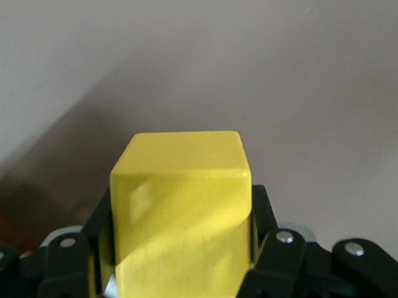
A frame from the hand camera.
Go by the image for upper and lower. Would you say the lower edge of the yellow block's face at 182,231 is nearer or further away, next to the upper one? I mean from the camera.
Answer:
further away
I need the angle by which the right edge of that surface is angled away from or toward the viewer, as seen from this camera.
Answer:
4° toward
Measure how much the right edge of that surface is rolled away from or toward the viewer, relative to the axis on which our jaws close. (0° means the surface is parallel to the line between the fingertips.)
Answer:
0°
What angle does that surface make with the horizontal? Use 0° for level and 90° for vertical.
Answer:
11°
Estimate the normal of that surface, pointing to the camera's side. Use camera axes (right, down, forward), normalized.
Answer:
(-0.02, 0.28, -0.96)
